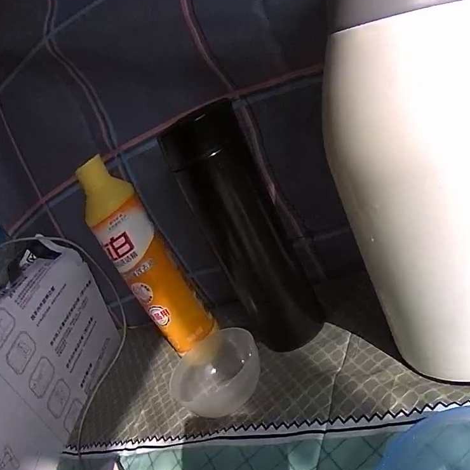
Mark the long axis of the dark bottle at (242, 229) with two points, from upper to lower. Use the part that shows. (193, 111) and (301, 345)
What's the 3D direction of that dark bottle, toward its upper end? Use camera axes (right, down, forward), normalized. (-0.43, -0.83, -0.34)
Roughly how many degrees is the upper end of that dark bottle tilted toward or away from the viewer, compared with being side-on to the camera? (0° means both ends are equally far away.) Toward the viewer by 21 degrees
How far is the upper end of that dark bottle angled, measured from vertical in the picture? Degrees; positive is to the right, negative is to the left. -25
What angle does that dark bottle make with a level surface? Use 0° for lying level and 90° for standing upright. 88 degrees
